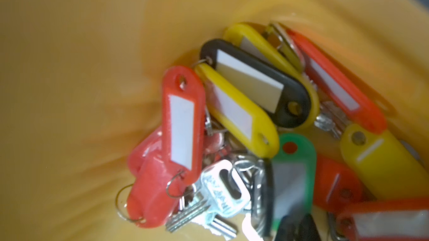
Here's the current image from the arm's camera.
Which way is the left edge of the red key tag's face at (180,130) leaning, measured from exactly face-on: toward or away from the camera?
away from the camera
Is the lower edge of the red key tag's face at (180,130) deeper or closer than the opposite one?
deeper
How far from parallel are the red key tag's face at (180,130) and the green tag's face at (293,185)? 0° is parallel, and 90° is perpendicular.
30°
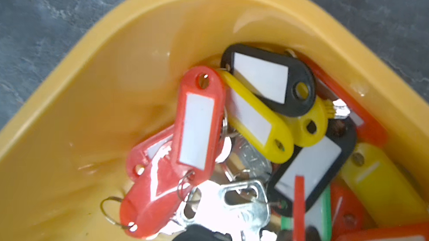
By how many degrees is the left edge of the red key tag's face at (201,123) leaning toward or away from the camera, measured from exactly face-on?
28° away from the camera
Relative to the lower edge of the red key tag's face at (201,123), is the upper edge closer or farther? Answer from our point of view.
closer
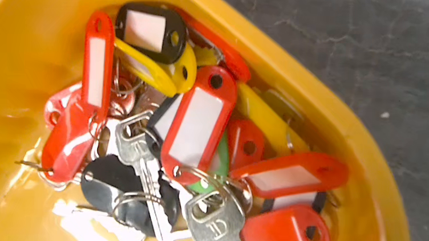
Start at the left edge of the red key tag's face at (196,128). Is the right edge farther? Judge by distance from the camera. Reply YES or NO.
NO
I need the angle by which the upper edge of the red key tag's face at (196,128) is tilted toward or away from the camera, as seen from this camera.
8° toward the camera
